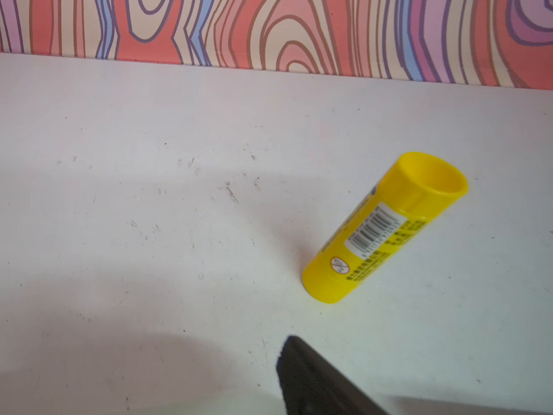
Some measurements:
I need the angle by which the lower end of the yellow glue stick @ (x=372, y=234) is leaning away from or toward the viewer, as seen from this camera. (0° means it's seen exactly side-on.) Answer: away by 39°
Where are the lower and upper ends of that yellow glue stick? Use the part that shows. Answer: (x=312, y=296) and (x=444, y=161)
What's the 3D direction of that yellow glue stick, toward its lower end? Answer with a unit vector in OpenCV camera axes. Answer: x=-0.36, y=0.66, z=0.66
